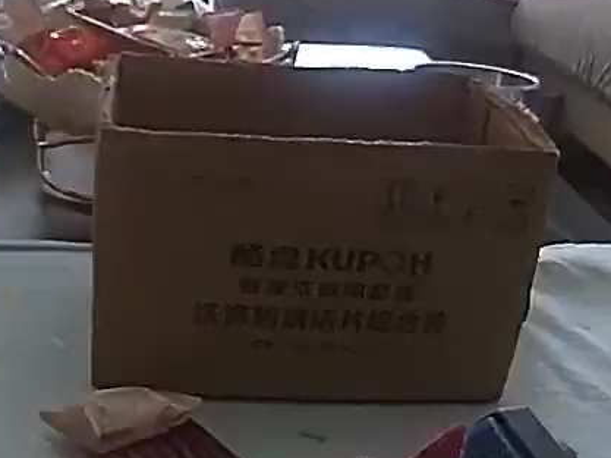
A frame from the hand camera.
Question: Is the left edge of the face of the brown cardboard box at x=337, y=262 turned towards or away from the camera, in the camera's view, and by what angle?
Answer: 9° towards the camera

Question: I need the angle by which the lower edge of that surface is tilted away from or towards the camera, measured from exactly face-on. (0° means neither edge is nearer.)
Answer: 28° away from the camera

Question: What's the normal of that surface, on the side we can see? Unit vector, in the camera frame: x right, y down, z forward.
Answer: x=0.11, y=0.44, z=-0.89

